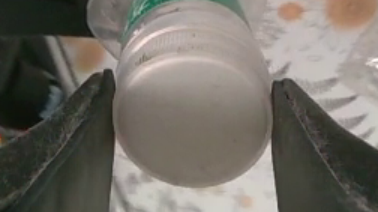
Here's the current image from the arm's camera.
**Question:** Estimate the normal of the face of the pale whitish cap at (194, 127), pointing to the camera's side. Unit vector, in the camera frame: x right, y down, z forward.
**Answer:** (-0.03, 0.57, -0.82)

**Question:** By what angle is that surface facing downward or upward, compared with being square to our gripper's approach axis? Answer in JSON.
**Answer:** {"direction": "up", "degrees": 24}

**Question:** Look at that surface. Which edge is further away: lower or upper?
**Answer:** lower

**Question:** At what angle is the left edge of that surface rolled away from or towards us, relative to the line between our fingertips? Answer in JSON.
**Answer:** {"direction": "none", "degrees": 0}

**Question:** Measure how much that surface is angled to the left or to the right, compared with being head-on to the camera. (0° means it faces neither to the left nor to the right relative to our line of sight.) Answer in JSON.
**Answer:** {"direction": "left", "degrees": 1}

